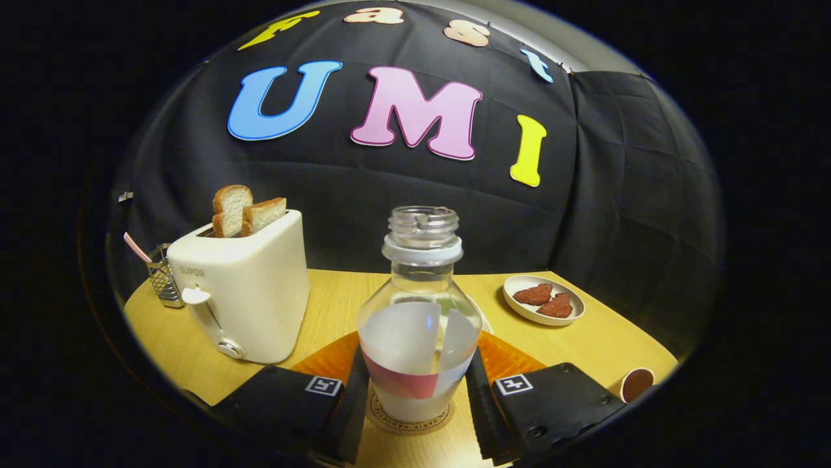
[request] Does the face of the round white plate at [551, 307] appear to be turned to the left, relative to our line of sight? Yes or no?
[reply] No
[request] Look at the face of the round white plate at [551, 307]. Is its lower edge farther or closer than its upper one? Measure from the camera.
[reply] Closer
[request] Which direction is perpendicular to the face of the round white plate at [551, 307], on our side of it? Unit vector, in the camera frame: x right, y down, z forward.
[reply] [0.09, -0.95, -0.31]
